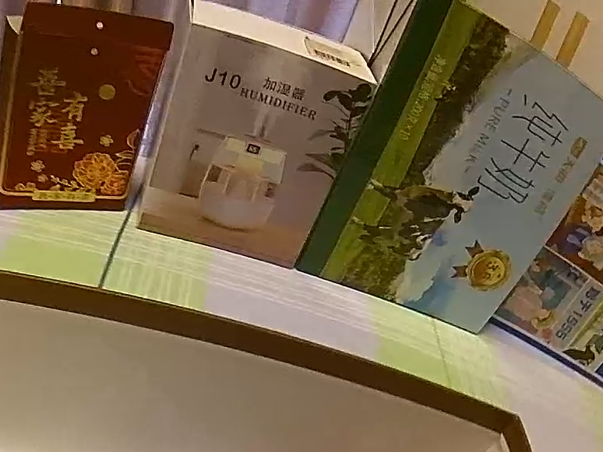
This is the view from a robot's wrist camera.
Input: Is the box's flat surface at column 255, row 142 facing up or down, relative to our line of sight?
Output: Down.
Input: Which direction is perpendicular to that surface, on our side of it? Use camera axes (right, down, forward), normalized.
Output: [0.13, 0.52, -0.85]
